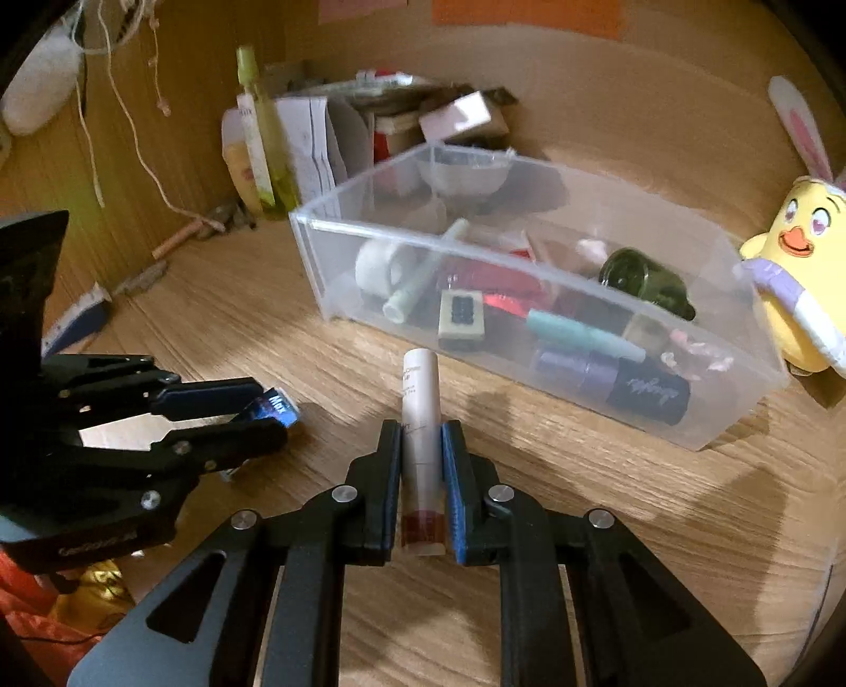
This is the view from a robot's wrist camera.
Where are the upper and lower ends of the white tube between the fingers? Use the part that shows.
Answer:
(x=422, y=349) and (x=421, y=555)
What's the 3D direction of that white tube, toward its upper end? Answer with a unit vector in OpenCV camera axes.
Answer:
[0.00, -0.76, 0.65]
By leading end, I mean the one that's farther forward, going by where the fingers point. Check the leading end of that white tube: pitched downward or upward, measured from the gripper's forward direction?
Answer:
up
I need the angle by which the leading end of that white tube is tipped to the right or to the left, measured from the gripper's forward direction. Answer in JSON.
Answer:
{"direction": "right", "degrees": 1}
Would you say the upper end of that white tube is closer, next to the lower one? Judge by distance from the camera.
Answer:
no
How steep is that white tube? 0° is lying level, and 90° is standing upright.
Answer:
2°
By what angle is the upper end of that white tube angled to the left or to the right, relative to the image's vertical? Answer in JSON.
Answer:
{"direction": "none", "degrees": 0}
